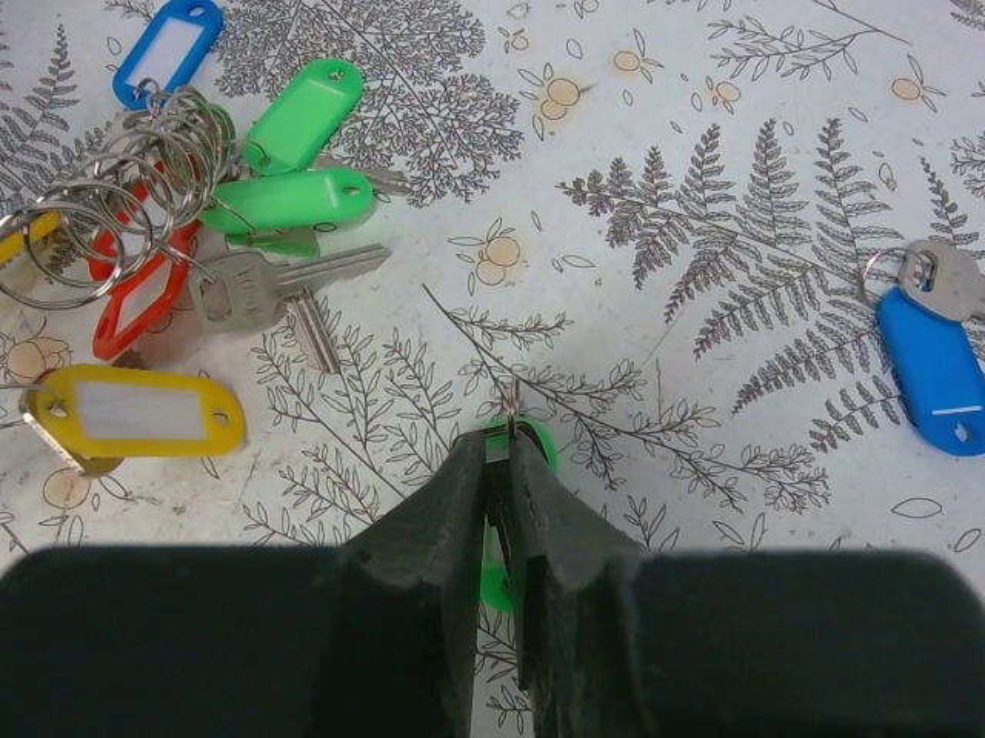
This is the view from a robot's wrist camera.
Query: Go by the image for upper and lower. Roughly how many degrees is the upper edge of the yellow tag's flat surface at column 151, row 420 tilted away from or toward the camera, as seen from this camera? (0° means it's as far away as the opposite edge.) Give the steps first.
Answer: Normal (right, down, forward): [0.78, -0.43, -0.44]
Result: 26° away
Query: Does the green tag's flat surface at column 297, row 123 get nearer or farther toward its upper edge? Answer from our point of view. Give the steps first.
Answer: Normal (right, down, forward): [0.00, -0.32, -0.95]
Result: farther
